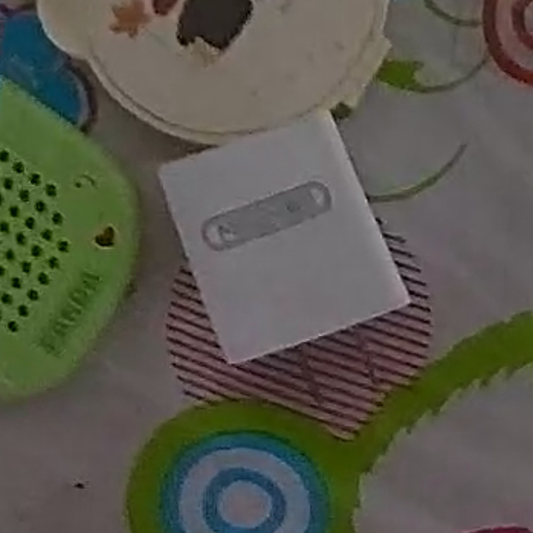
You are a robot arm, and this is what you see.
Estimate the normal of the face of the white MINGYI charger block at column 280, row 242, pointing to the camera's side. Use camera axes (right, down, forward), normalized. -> x=-0.13, y=0.02, z=-0.99
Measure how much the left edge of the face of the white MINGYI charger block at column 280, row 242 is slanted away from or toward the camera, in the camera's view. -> away by 7 deg
